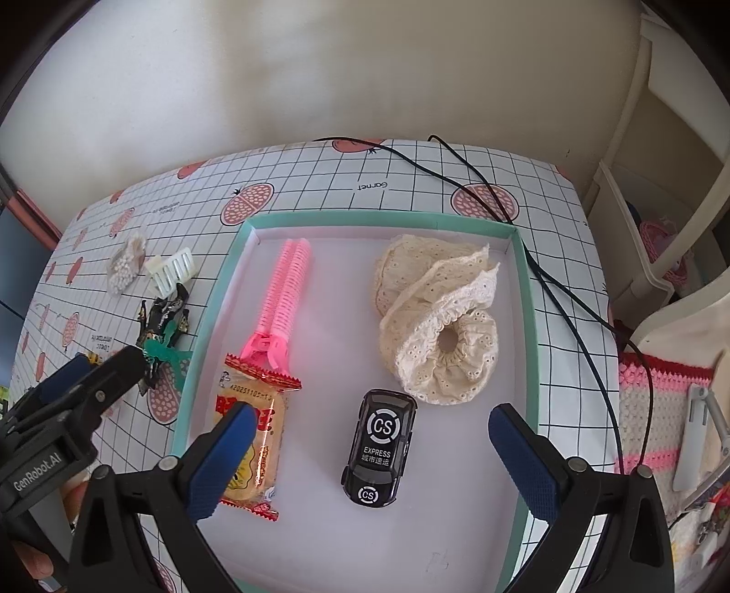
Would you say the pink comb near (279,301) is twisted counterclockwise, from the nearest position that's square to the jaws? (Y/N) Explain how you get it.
Ends: upper (300,237); lower (262,366)
Axis, lower to upper (right, down, forward): [0.14, -0.87, 0.47]
Fingers: [0.01, -0.17, 0.99]
Result: N
